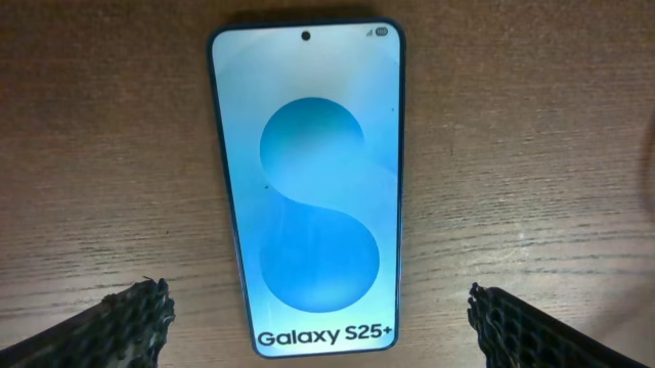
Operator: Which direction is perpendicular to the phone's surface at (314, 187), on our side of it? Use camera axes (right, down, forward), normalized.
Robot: x=0.06, y=0.31, z=-0.95
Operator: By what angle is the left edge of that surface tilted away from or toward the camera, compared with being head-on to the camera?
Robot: Toward by 2 deg
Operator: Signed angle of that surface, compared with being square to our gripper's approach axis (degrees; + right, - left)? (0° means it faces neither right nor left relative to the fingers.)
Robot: 4
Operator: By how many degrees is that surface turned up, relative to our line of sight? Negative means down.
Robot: -19
